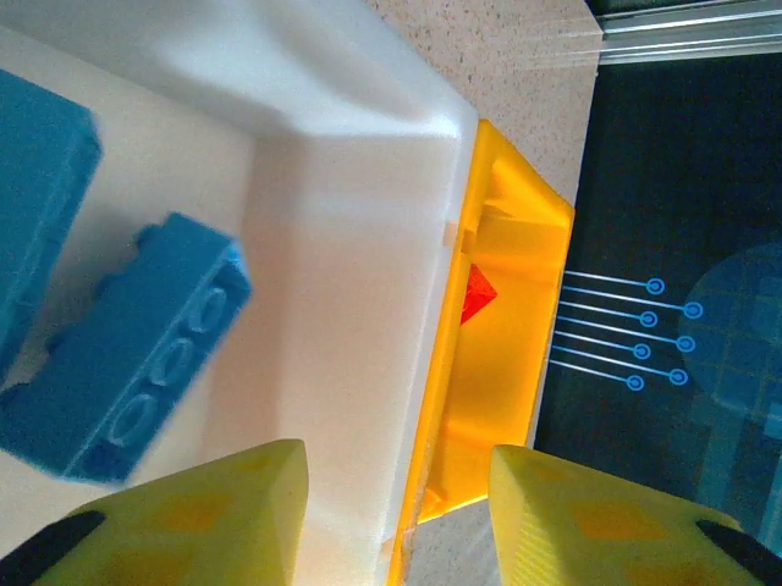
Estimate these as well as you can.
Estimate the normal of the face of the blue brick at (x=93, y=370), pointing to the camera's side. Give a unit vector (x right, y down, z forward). x=0.09, y=-0.34, z=-0.94
